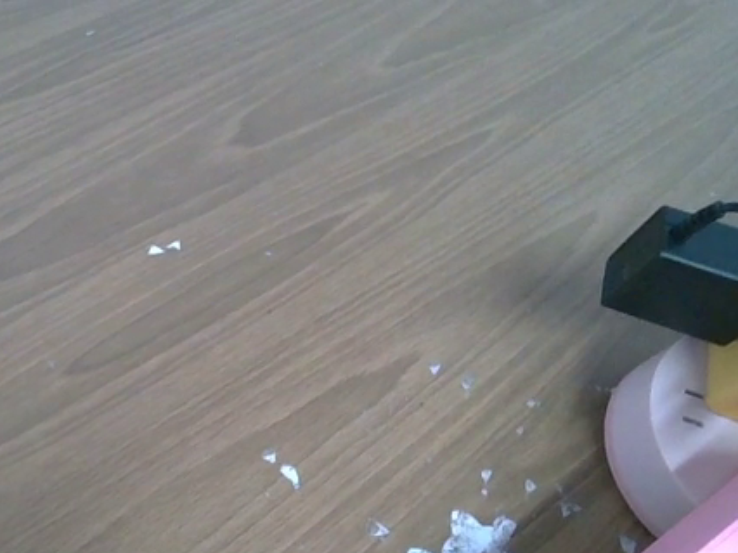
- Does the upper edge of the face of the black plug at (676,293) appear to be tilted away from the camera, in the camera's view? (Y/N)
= N
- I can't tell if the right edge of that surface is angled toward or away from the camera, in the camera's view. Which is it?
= toward the camera
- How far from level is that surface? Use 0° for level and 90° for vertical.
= 82°
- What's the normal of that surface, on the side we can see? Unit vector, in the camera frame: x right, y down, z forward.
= x=-0.46, y=0.70, z=-0.55
